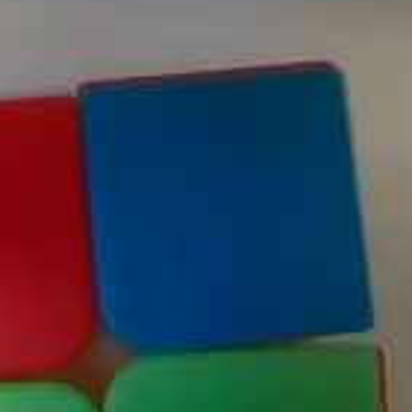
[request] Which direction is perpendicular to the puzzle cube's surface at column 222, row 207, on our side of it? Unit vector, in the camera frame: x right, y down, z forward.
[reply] [0.08, -0.16, -0.98]
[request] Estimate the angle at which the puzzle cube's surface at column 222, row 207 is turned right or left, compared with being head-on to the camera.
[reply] right by 6 deg
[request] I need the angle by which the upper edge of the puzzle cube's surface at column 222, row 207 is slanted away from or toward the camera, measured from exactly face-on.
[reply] away from the camera by 9 deg
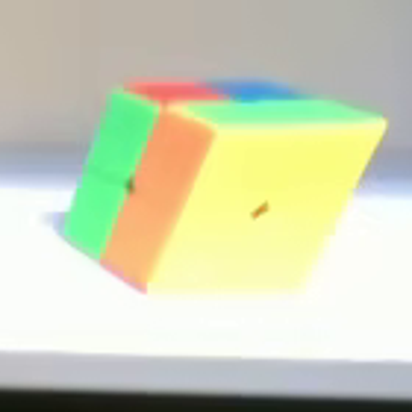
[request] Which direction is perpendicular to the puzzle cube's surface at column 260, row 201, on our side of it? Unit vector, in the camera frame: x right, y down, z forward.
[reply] [0.50, 0.44, -0.74]
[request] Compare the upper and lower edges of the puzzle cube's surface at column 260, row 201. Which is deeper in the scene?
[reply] the lower edge
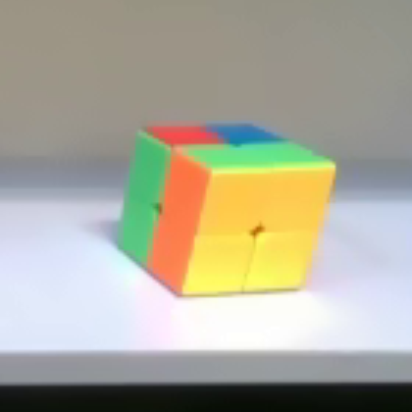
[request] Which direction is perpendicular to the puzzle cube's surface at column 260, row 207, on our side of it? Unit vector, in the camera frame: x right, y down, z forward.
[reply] [0.47, 0.42, -0.78]
